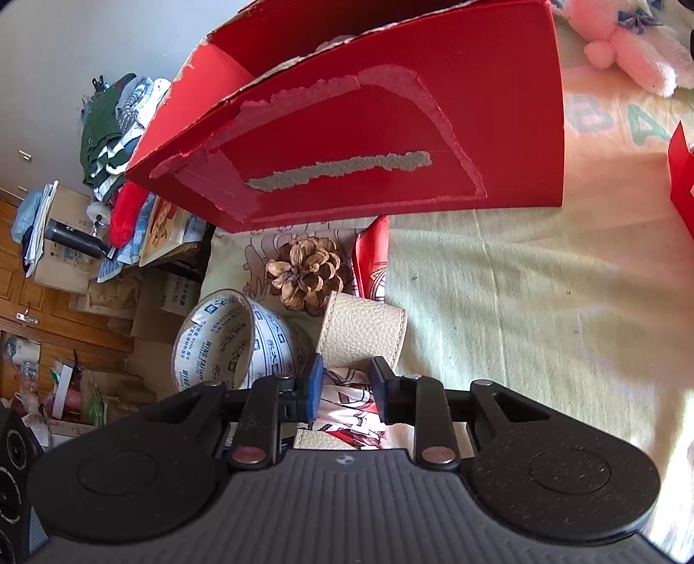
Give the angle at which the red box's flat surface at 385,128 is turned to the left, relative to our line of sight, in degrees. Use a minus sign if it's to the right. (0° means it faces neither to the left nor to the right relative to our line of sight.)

9

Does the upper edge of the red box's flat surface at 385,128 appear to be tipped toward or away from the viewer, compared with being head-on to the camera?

toward

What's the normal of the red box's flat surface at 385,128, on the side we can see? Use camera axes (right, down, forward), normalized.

(-0.16, 0.96, -0.24)

